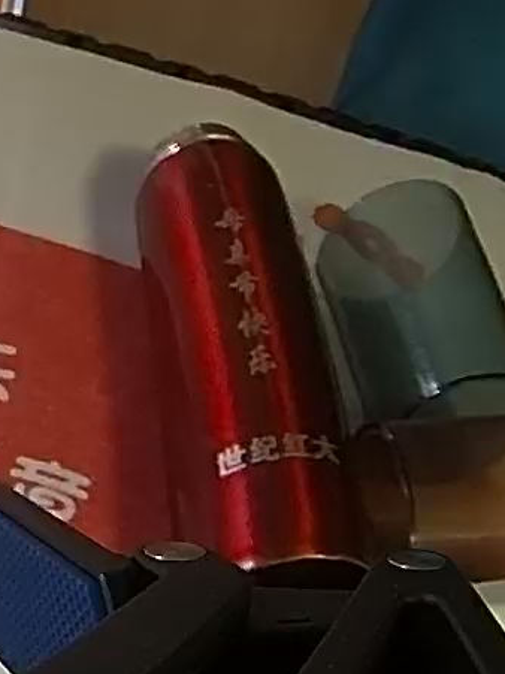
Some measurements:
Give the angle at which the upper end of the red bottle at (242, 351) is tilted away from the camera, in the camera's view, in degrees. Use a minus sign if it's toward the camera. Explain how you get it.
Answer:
Ends: upper (198, 126); lower (269, 579)
Axis, lower to upper (right, down, forward): x=-0.15, y=-0.74, z=0.65
Result: 42
